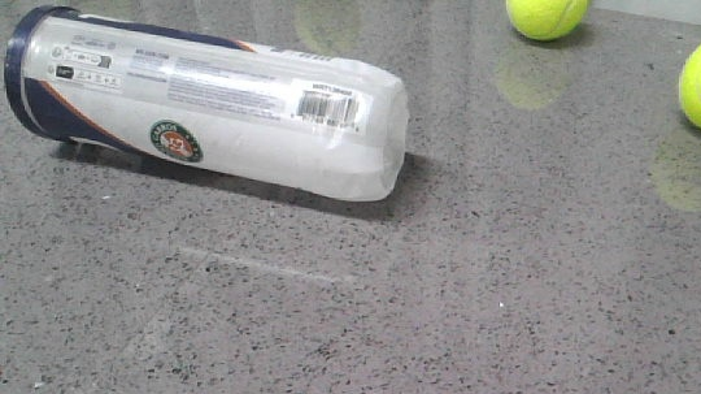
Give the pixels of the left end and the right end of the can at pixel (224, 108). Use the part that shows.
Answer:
(4, 64) and (406, 144)
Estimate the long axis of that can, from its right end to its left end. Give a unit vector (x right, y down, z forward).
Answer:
(-0.95, -0.19, 0.25)
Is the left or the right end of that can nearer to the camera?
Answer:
right
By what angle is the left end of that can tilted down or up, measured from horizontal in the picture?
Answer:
up by 11°
